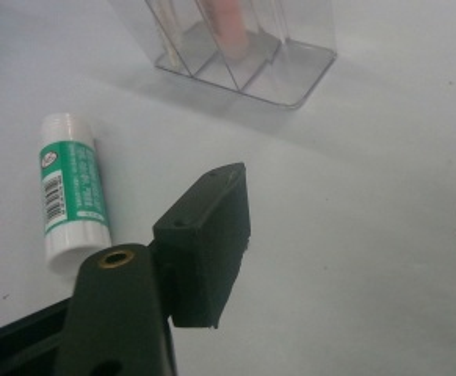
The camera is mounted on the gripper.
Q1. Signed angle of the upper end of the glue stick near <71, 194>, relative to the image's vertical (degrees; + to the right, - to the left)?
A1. -5

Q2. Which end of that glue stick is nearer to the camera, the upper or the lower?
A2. the lower end

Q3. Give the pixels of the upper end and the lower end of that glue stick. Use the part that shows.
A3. <63, 113> and <78, 275>

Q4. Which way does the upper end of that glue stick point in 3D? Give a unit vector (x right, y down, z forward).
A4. x=-0.28, y=-0.76, z=0.59

